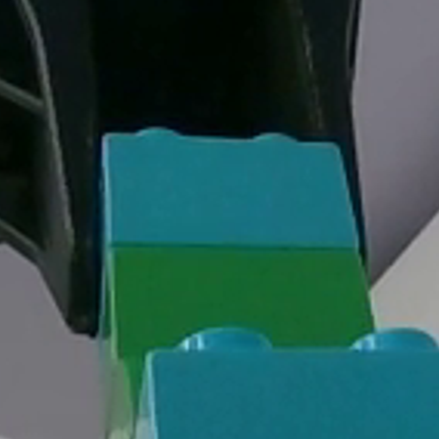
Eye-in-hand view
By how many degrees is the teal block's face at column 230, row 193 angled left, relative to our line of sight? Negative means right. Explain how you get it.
Normal (right, down, forward): [0.12, -0.70, -0.71]
Result: -10

